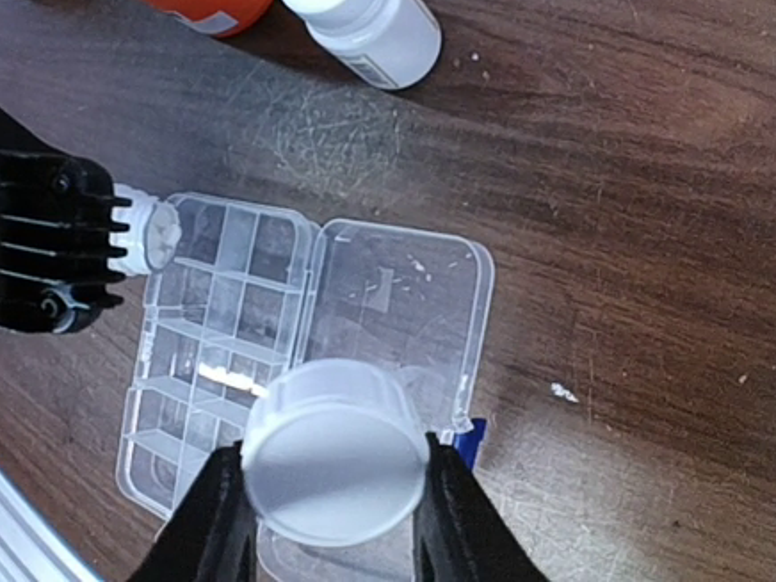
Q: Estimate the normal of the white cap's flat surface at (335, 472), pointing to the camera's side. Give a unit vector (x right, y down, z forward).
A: [0.11, 0.32, -0.94]
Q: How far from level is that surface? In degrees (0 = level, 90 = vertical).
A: 35°
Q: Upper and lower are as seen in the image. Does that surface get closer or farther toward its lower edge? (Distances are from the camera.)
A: Farther
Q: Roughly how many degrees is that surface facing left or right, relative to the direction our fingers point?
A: Right by 1°
